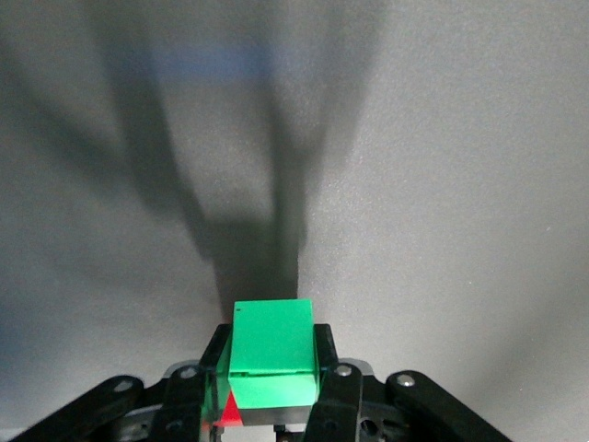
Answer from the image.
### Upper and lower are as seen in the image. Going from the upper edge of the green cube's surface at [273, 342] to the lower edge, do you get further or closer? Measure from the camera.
Closer

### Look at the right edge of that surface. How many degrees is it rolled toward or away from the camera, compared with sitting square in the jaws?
0°

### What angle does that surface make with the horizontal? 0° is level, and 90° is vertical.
90°

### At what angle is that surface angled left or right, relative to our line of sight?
Left by 4°

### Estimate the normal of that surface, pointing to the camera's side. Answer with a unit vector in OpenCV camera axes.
[-0.02, -0.76, -0.65]

